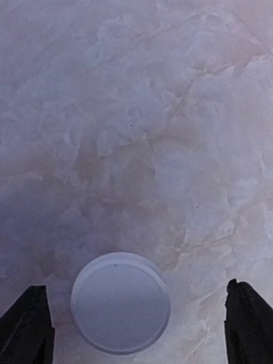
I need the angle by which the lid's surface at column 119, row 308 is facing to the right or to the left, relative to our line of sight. 0 deg
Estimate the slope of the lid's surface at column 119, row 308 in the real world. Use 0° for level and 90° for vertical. 3 deg
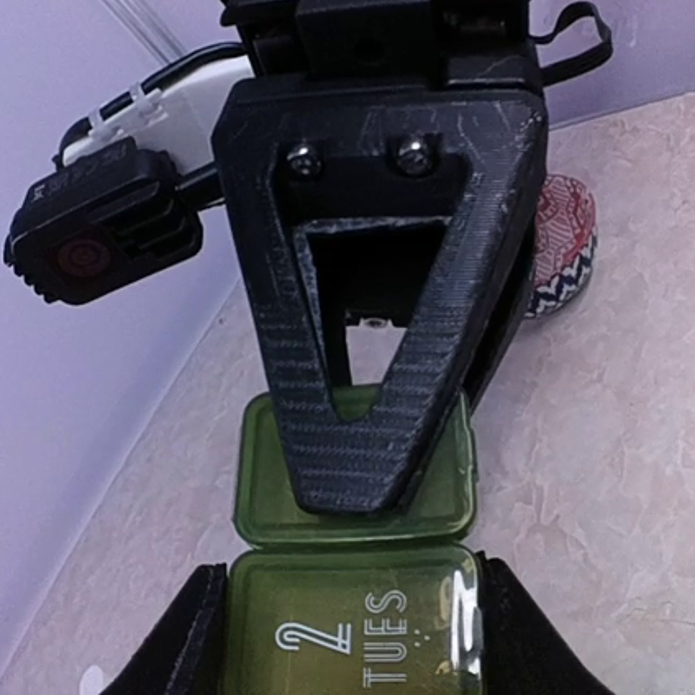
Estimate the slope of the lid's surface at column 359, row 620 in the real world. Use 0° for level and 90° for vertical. 30 deg
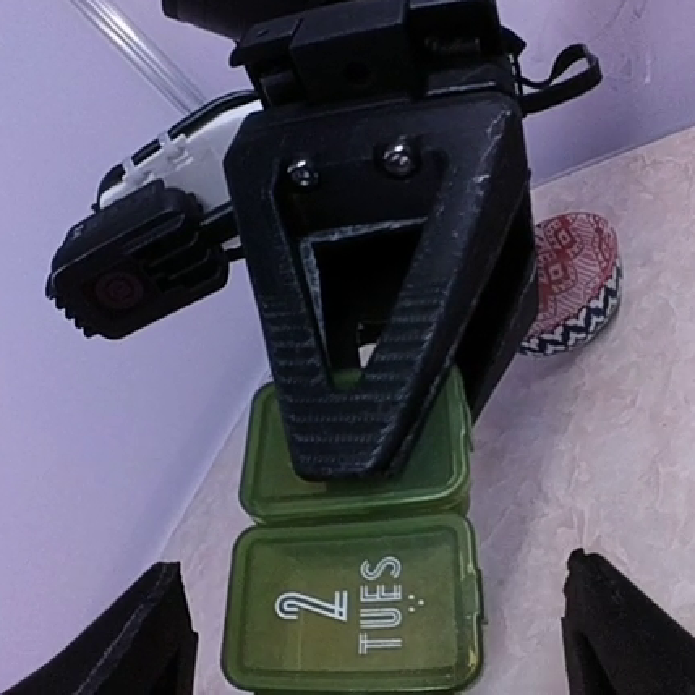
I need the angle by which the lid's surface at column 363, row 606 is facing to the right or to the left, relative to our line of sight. 17 deg to the left
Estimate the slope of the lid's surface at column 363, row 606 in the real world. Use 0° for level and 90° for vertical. 28 deg
